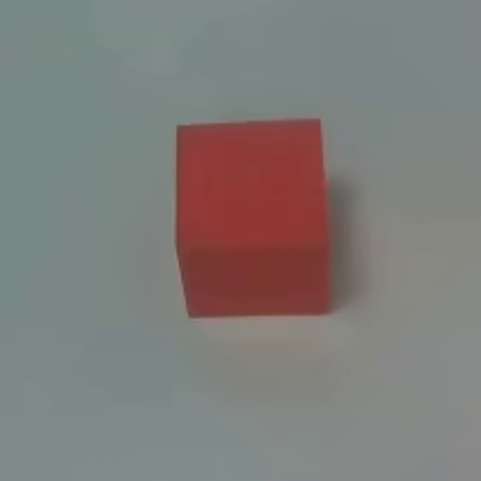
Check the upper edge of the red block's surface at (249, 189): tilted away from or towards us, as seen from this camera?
away from us
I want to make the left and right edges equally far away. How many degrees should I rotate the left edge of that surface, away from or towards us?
turn it towards us by 2°
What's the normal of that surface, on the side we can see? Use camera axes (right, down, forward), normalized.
(-0.04, -0.54, -0.84)
